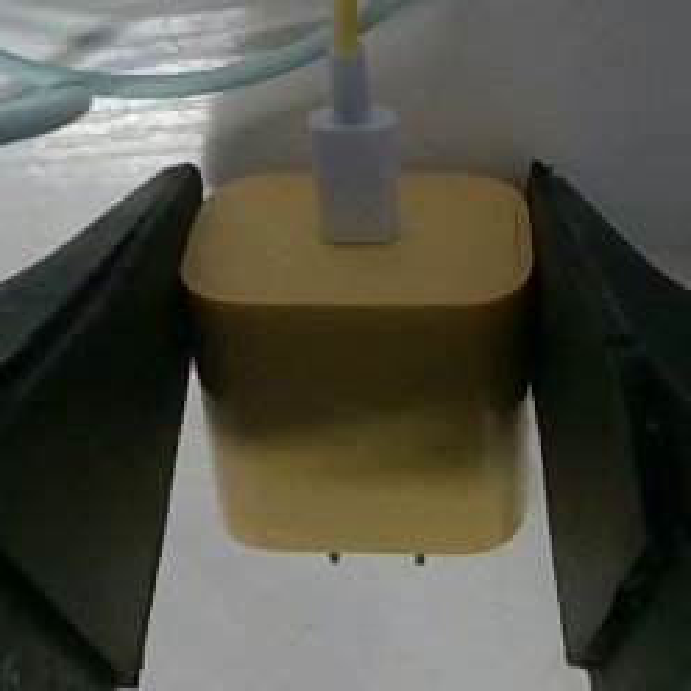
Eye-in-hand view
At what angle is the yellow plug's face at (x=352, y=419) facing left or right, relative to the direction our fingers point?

3 deg left

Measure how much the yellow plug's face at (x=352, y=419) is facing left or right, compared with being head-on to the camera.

8 deg left

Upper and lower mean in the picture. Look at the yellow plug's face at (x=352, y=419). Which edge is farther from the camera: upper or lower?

lower

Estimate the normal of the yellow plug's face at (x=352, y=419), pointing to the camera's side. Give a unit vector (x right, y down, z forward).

[-0.10, 0.64, -0.76]

